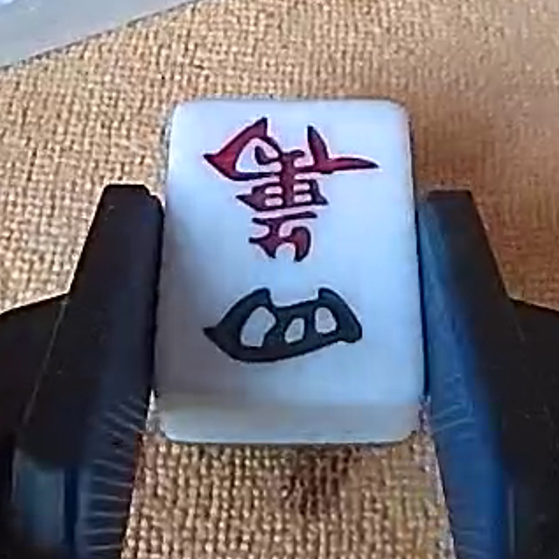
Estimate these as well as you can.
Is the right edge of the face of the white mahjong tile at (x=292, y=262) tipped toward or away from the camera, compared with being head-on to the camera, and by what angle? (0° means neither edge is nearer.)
Away by 2 deg

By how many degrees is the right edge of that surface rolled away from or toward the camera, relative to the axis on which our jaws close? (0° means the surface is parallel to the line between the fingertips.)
Away by 1 deg

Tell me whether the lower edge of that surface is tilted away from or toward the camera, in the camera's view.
Toward

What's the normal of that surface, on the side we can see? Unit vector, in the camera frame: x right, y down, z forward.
(0.02, -0.43, -0.90)

